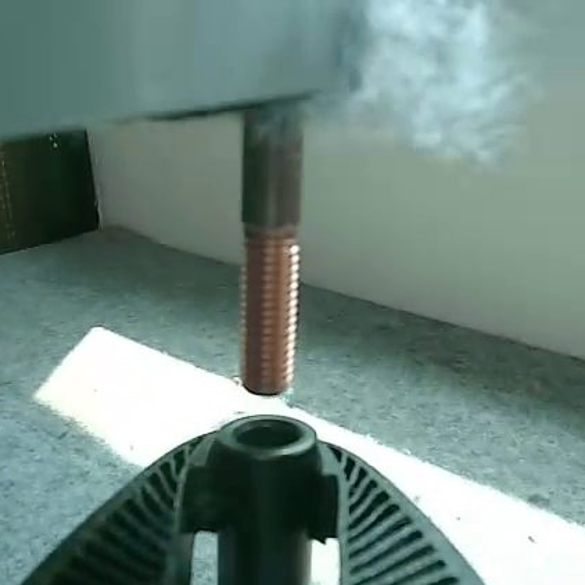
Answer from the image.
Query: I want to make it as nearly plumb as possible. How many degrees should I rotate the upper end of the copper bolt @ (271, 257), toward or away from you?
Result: turn it toward me by 4 degrees
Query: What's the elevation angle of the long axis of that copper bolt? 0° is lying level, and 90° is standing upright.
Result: 84 degrees
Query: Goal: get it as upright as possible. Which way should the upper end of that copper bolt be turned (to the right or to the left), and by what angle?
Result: turn it left by 4 degrees
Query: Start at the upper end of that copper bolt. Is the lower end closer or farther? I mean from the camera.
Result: farther
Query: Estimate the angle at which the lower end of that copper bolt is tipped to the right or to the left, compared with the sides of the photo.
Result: left by 2 degrees
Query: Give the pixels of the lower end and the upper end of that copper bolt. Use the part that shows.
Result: (265, 394) and (276, 111)
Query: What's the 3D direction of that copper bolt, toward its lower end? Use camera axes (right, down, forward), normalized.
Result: x=-0.05, y=0.95, z=0.31
